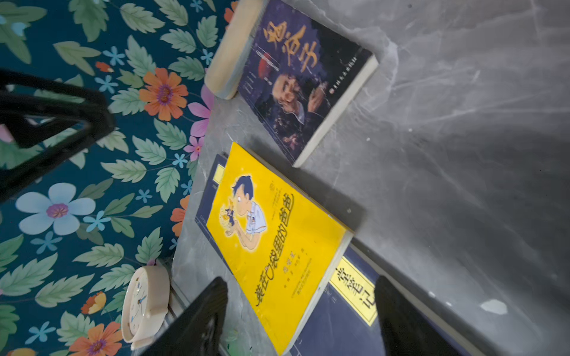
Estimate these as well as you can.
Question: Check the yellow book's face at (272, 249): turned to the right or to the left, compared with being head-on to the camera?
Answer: left

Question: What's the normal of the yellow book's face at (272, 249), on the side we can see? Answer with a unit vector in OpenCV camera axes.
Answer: [-0.69, -0.11, -0.72]

